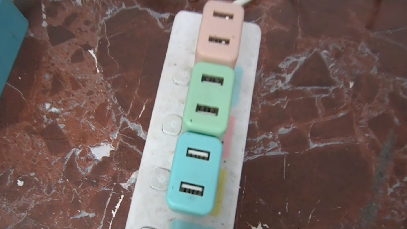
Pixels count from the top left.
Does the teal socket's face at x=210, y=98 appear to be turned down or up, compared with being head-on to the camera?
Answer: Up
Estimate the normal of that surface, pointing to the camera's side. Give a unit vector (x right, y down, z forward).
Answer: (0.09, -0.45, -0.89)
